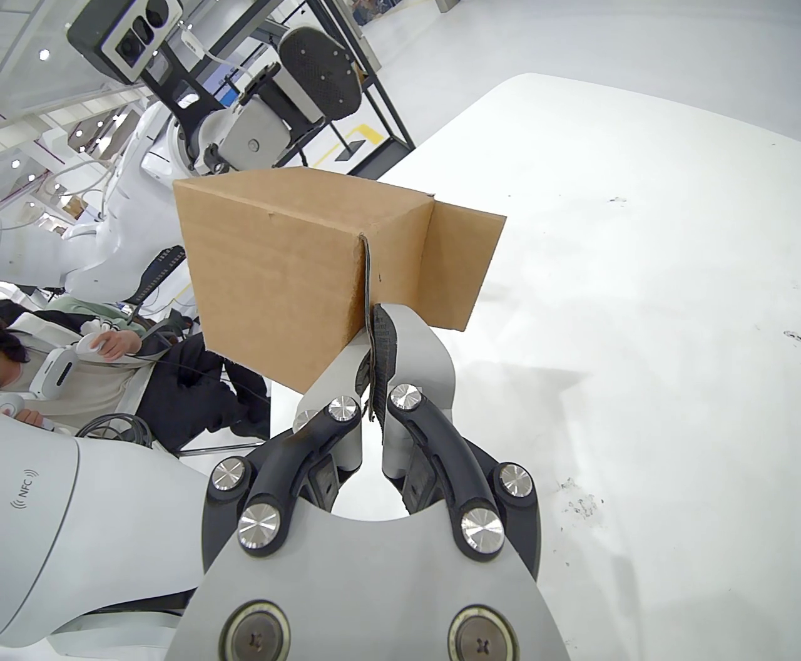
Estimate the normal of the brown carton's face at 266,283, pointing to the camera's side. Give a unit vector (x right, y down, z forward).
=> (-0.32, 0.46, -0.83)
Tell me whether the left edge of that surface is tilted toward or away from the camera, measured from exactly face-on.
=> Away
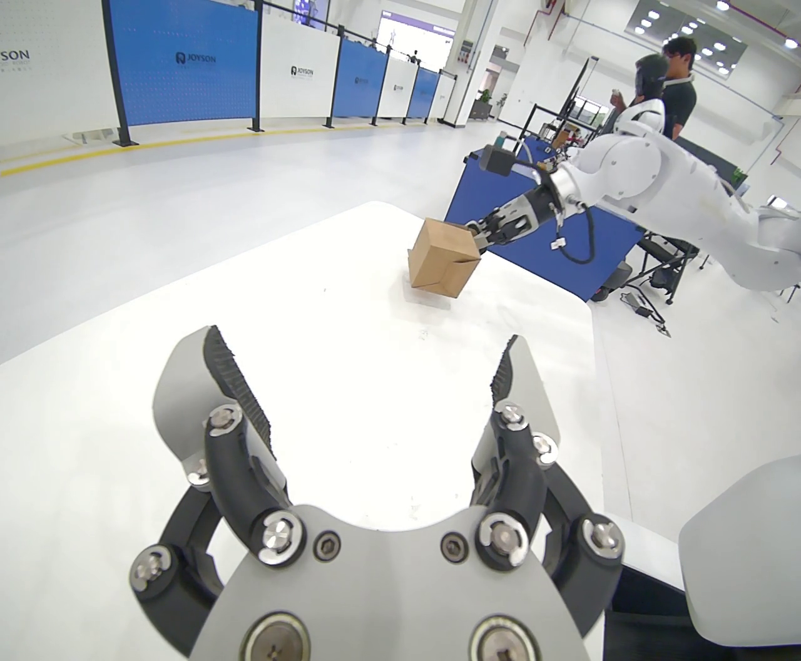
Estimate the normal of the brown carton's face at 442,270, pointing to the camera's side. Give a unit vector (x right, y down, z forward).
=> (-0.04, 0.71, -0.71)
